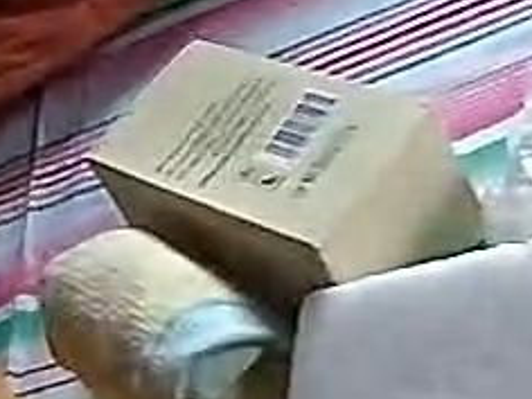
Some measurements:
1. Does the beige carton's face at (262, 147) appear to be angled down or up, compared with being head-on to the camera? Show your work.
Normal (right, down, forward): (-0.42, -0.65, -0.64)
Result: up
